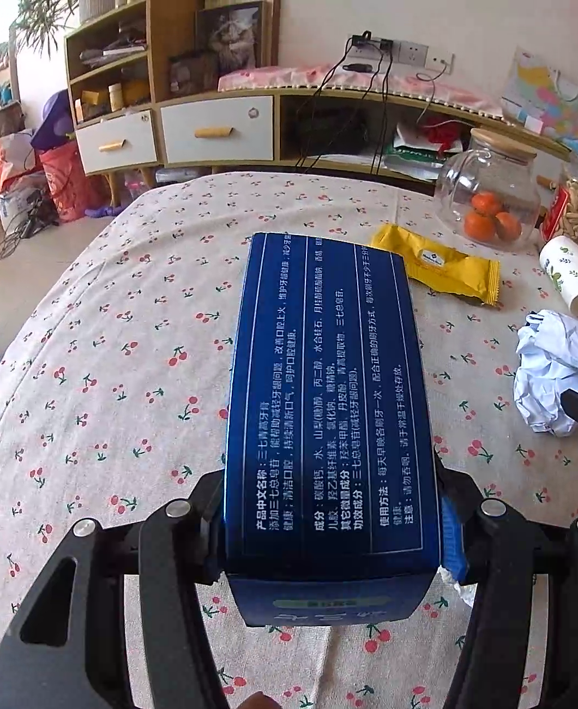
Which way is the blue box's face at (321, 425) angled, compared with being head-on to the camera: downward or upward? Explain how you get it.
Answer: Normal (right, down, forward): x=-0.02, y=-0.51, z=-0.86
Result: up
